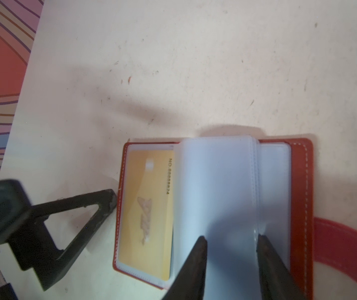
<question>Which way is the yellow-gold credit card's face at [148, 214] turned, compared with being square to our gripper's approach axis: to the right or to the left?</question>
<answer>left</answer>
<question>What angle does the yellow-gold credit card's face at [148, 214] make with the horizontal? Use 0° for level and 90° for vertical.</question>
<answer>0 deg</answer>
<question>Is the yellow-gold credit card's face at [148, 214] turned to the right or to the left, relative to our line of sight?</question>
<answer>left</answer>
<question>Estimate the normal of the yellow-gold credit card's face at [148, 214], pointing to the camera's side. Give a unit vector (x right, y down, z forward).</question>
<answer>(-0.66, -0.11, -0.74)</answer>
